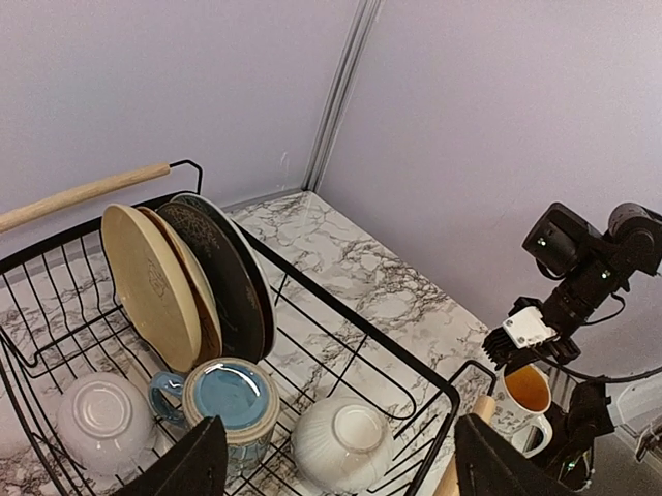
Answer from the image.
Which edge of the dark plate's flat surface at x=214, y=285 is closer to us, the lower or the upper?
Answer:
Upper.
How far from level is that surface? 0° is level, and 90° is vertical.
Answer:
83 deg.
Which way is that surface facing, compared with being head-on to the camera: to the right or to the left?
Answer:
Left.
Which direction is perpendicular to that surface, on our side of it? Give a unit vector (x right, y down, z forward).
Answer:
x=-0.47, y=0.30, z=-0.83
